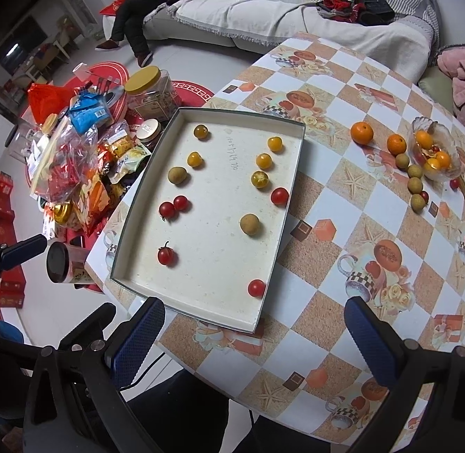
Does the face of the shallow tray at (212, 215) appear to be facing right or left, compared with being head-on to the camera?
left
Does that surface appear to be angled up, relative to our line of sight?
yes
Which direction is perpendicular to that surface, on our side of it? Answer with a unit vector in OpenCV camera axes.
(-0.15, -0.23, -0.96)
